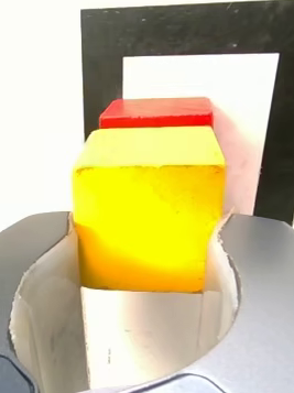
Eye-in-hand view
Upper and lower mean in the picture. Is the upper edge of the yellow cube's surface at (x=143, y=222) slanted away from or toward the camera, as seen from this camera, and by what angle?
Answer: toward by 14 degrees
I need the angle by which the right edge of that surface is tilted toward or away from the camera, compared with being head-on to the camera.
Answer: toward by 5 degrees
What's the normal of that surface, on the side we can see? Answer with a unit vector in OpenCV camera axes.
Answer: (-0.07, 0.18, -0.98)
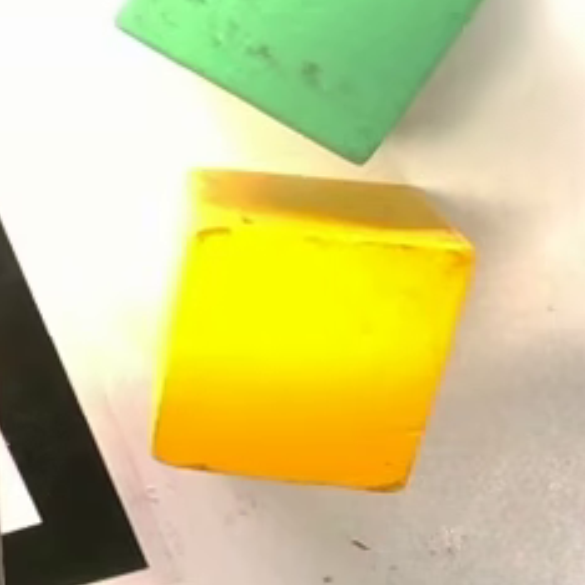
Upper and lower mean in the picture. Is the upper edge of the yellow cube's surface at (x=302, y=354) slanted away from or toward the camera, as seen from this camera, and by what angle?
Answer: toward by 22 degrees
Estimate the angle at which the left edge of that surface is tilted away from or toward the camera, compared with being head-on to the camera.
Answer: toward by 7 degrees
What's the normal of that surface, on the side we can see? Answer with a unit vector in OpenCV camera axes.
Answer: (0.11, 0.32, -0.94)
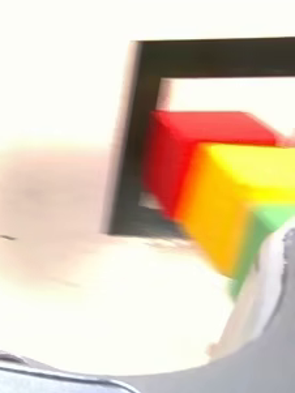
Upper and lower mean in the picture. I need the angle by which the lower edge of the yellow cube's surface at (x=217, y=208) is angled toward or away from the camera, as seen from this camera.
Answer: toward by 2 degrees
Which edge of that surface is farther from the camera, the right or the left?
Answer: left
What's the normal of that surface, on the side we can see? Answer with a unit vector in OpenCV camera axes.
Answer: (-0.91, -0.02, -0.40)
